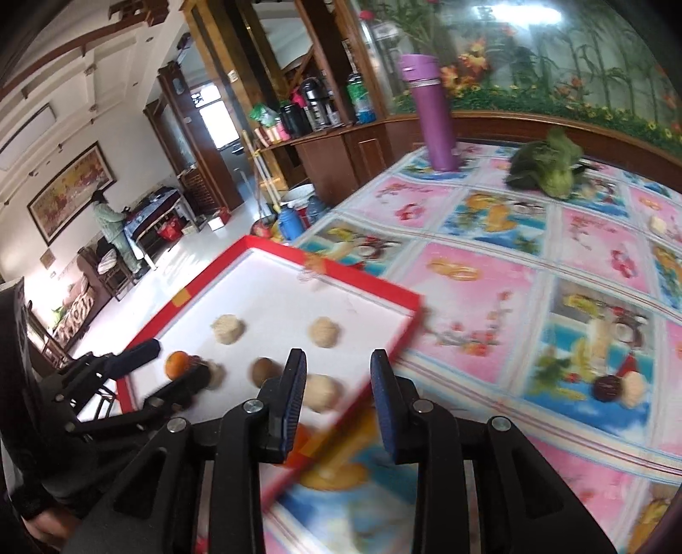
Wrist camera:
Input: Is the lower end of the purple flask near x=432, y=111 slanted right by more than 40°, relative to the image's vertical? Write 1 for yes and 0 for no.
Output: 0
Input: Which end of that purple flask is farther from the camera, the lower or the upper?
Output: the lower end
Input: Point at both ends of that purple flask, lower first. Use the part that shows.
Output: x=448, y=171 and x=412, y=53
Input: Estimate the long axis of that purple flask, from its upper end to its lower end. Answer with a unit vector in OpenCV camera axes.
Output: [0.36, 0.72, 0.59]
